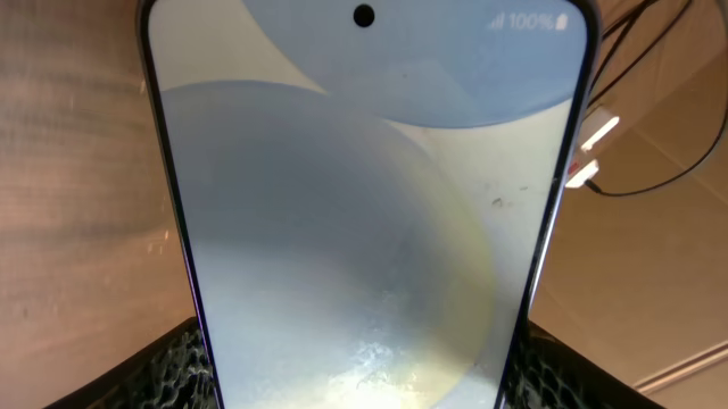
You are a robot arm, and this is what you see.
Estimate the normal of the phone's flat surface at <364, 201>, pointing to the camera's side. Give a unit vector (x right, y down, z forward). x=-0.02, y=0.37, z=-0.93
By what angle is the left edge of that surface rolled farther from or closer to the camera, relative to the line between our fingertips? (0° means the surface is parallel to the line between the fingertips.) farther by 1°
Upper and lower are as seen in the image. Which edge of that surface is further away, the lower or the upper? lower
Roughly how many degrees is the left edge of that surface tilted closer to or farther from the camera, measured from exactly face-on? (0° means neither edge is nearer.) farther by 1°
